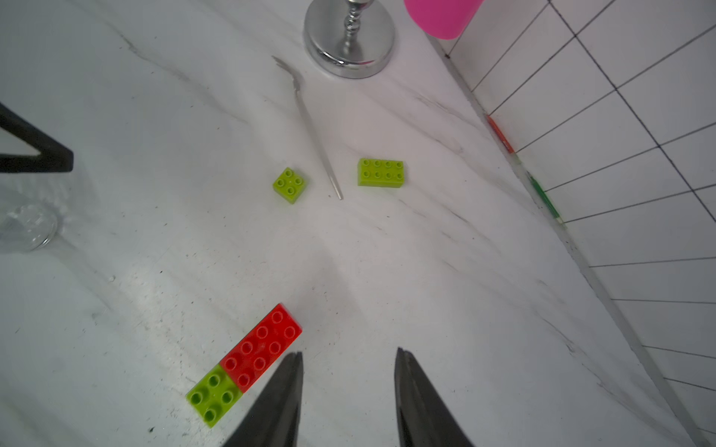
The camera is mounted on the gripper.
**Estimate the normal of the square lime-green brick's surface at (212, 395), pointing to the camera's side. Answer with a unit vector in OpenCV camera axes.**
x=0.23, y=-0.23, z=-0.94

